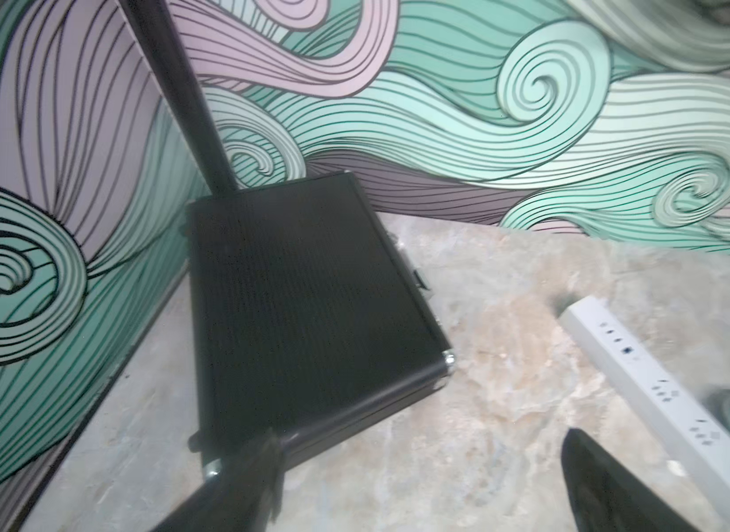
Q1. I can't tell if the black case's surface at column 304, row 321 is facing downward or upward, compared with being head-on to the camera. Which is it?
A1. Up

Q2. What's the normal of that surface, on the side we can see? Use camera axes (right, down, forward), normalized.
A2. (-0.04, -0.65, -0.76)

